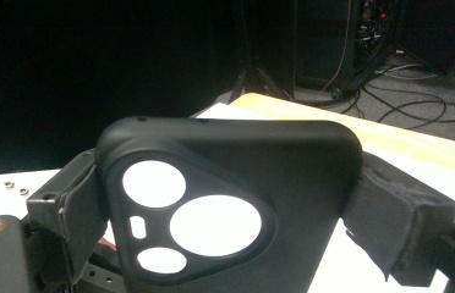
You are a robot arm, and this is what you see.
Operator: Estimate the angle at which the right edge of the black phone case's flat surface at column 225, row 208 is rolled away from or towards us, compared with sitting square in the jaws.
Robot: away by 2°
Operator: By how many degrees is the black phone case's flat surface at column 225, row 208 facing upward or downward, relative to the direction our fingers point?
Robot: down by 6°
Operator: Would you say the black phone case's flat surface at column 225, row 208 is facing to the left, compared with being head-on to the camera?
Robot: no
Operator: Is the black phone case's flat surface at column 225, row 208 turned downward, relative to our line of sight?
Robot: yes
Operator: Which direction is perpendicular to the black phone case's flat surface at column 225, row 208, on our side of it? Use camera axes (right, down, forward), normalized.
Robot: (0.14, 0.41, -0.90)
